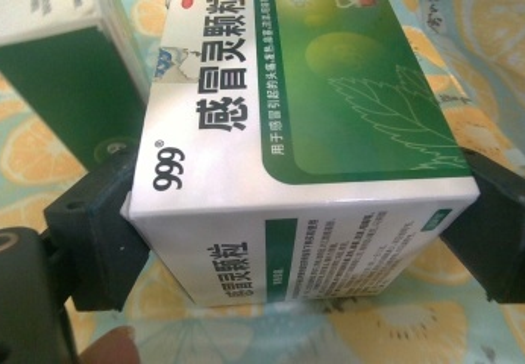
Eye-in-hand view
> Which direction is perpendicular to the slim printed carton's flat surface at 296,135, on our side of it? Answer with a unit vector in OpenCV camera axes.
x=-0.03, y=-0.50, z=-0.87
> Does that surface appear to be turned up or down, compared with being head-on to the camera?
Up
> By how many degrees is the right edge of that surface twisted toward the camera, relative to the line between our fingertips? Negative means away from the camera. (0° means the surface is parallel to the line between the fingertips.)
0
